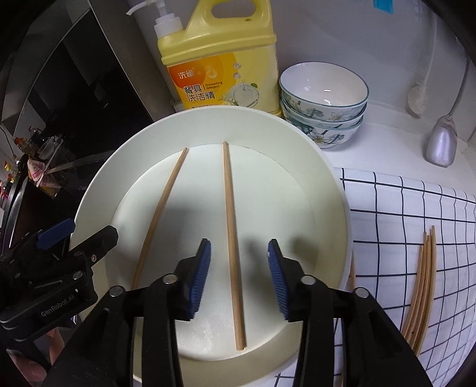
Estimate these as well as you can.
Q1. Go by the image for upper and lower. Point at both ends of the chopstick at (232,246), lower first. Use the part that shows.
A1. (241,350) and (226,141)

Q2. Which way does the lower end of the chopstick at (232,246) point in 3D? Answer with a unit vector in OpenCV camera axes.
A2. x=0.08, y=0.86, z=-0.51

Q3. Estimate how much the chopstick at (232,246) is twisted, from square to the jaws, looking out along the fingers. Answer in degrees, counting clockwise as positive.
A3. -6

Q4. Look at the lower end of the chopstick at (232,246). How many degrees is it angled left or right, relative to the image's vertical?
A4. Right by 4°.

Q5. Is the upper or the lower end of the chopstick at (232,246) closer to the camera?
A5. Lower.

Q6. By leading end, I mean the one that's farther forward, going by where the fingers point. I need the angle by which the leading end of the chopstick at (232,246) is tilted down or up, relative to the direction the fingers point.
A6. Up by 47°.

